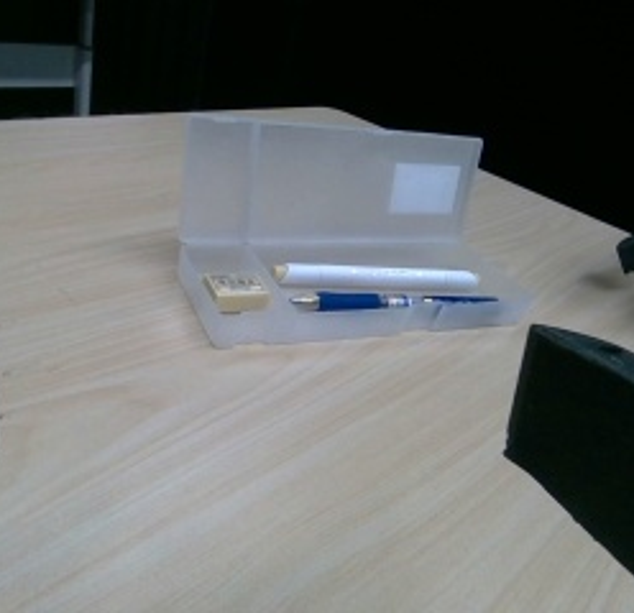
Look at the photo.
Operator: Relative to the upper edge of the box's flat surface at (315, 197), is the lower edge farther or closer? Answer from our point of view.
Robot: farther
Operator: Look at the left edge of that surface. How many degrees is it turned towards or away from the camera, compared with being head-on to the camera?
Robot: towards the camera by 33 degrees
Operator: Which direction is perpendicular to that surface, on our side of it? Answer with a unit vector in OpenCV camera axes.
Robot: x=0.52, y=0.39, z=-0.76
